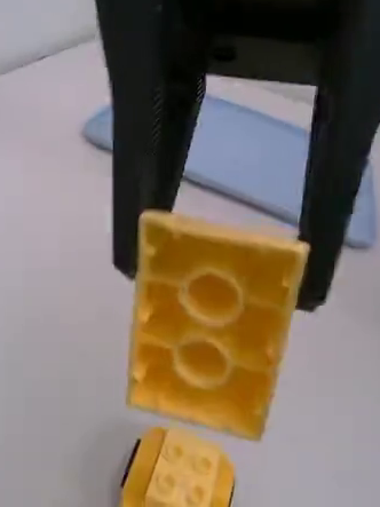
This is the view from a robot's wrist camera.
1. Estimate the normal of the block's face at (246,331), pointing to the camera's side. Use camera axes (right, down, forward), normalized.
x=-0.21, y=0.43, z=-0.88
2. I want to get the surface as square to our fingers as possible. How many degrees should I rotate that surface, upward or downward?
turn it 3° downward
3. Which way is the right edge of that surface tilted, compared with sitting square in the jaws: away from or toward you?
toward me
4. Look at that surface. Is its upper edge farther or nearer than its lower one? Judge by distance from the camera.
nearer
